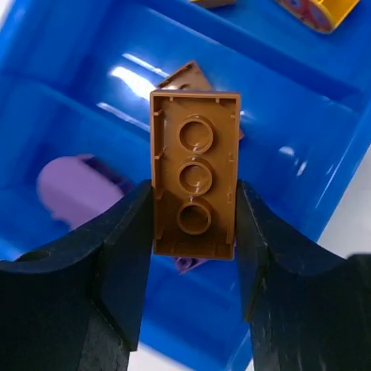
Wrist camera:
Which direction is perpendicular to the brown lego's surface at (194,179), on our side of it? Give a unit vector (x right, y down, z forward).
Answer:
[-0.15, 0.31, -0.94]
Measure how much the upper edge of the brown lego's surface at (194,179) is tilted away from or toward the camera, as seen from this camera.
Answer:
18° toward the camera
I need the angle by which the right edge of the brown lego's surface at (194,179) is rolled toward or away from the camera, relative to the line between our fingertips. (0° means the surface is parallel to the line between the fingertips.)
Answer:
4° toward the camera
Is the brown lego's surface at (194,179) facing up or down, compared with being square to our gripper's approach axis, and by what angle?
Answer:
38° up
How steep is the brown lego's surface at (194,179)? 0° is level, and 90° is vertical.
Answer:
11°
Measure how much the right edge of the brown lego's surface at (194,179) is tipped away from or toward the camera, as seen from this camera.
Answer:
7° toward the camera
